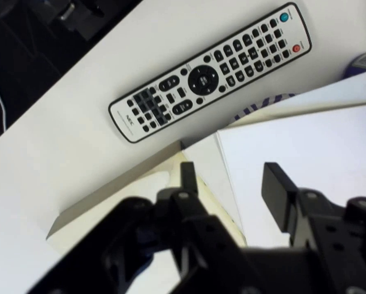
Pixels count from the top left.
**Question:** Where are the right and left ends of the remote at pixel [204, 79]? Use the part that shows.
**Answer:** [305, 23] and [117, 128]

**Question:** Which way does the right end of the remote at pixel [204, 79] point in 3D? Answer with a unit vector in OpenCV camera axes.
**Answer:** [0.88, -0.46, -0.14]

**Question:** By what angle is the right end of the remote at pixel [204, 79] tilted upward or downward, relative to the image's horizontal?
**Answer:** 29 deg upward

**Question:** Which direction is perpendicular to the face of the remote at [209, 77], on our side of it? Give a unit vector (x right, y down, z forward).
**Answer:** [0.01, 0.33, -0.95]

